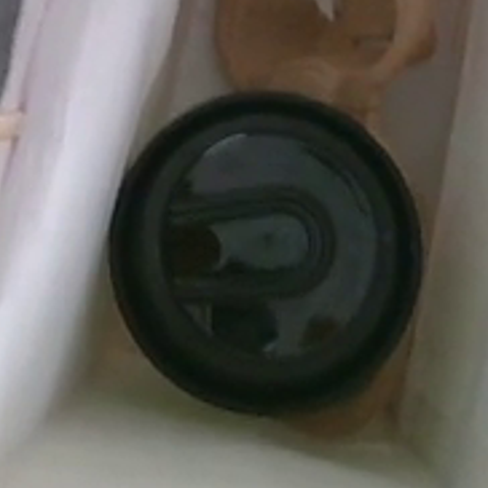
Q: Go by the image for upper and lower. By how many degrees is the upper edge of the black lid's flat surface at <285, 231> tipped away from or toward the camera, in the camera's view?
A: 2 degrees away
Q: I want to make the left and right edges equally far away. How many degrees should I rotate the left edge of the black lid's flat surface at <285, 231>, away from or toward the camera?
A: turn it 6 degrees away from the camera
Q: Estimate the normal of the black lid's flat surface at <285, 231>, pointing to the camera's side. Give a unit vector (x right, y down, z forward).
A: (0.07, -0.02, -1.00)
